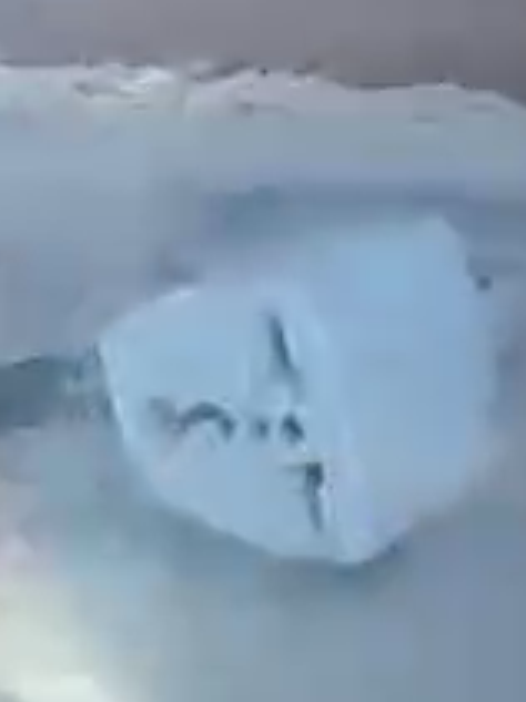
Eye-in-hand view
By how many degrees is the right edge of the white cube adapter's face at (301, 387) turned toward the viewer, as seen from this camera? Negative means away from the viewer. 14
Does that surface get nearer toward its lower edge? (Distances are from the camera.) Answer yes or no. No
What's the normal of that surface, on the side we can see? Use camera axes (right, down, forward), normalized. (-0.23, 0.46, -0.86)
